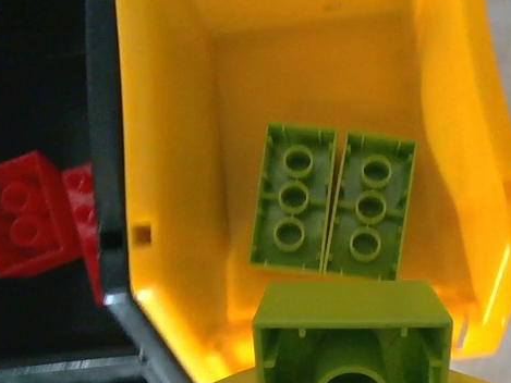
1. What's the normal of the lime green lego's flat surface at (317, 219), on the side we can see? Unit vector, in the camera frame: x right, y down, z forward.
x=-0.25, y=-0.24, z=-0.94
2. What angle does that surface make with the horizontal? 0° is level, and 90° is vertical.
4°
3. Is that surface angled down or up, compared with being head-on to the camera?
up
